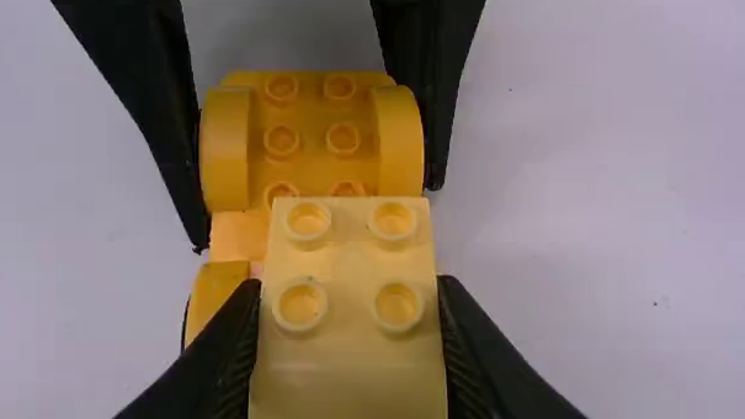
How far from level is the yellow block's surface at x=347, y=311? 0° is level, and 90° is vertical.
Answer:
12 deg
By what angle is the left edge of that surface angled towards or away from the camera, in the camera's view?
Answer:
towards by 2 deg
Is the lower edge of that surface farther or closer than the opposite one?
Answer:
closer
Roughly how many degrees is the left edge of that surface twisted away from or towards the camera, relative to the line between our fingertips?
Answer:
towards by 3 deg
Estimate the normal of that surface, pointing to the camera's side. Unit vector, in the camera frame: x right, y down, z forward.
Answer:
[0.07, -0.49, -0.87]
